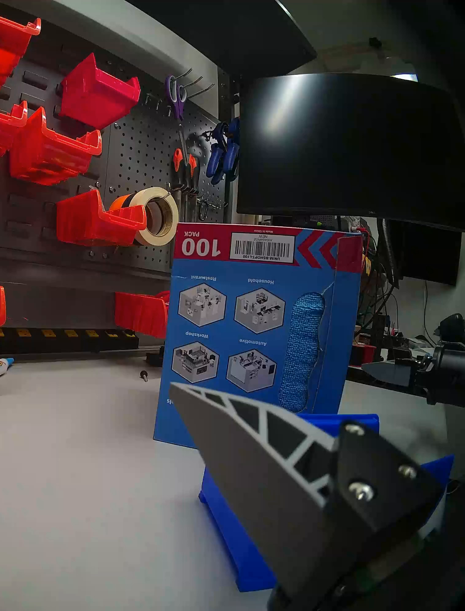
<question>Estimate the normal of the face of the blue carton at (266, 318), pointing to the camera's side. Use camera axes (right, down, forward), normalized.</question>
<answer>[0.10, 0.07, -0.99]</answer>
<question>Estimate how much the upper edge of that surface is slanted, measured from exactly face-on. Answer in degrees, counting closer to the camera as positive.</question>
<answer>6</answer>
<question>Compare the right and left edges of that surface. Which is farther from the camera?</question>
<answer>The right edge</answer>
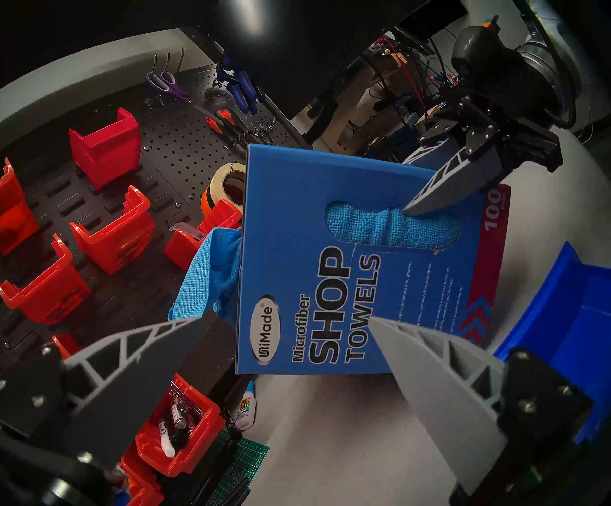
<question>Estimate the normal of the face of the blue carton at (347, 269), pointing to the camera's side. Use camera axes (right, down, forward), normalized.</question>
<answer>[0.20, 0.18, -0.96]</answer>
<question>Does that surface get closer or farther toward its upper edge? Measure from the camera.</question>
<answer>Closer</answer>
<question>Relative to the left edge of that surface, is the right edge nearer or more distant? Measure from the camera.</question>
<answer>More distant</answer>
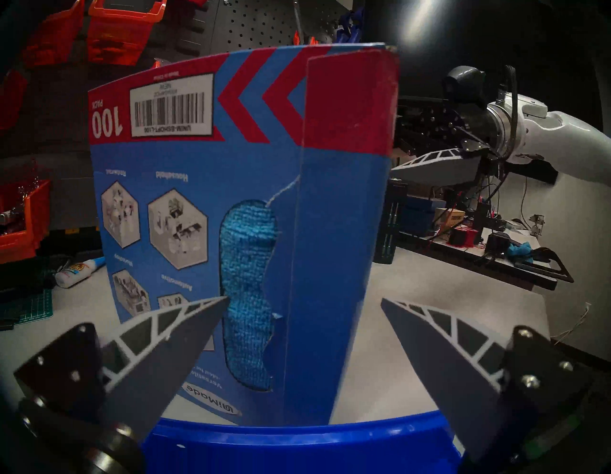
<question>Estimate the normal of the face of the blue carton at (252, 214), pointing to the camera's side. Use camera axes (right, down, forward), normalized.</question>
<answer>[-0.33, 0.27, -0.90]</answer>
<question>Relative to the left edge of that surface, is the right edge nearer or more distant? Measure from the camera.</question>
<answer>Nearer</answer>
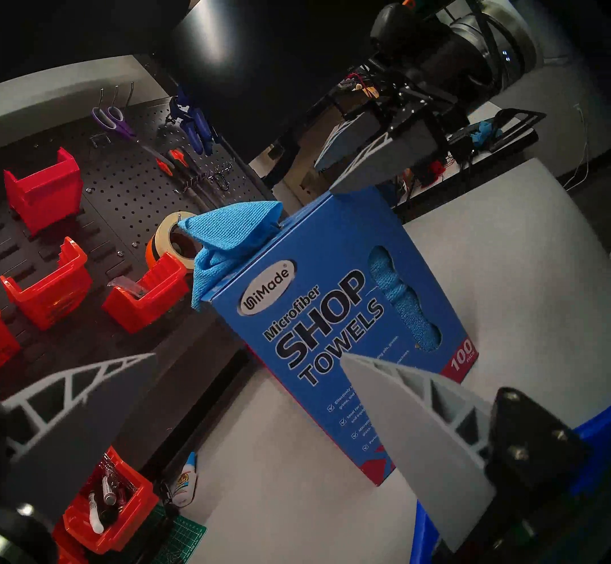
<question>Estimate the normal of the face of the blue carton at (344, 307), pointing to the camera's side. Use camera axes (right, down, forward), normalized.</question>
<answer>[0.41, -0.01, -0.91]</answer>
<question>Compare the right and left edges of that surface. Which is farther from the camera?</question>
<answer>The right edge</answer>
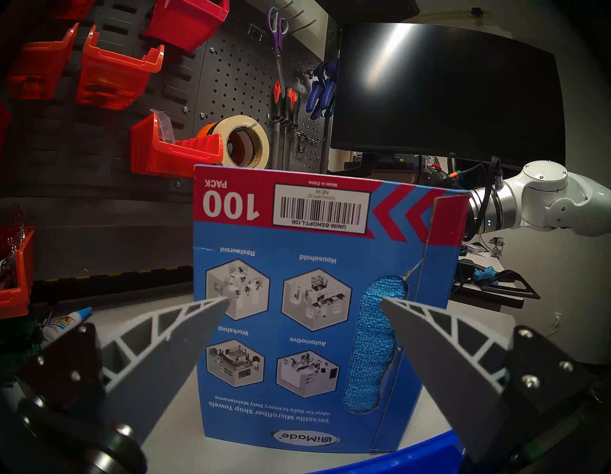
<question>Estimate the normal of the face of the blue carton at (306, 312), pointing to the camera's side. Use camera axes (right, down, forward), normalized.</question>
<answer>[-0.04, 0.17, -0.99]</answer>
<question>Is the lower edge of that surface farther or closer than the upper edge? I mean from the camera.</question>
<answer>Farther</answer>
